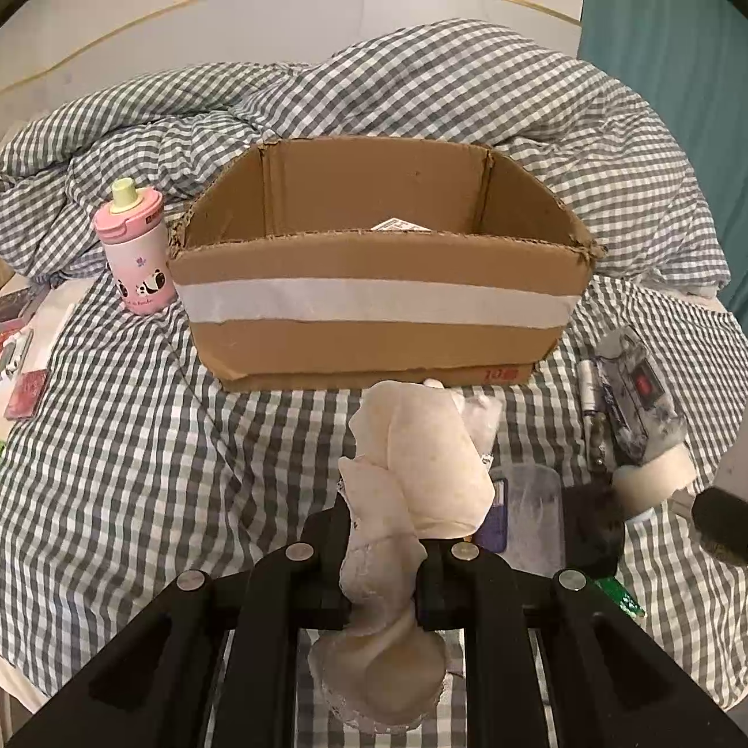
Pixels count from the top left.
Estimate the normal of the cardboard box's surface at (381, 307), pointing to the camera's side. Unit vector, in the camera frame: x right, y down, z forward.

x=0.09, y=0.75, z=-0.65

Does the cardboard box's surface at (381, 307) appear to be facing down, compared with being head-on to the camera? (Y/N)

Y

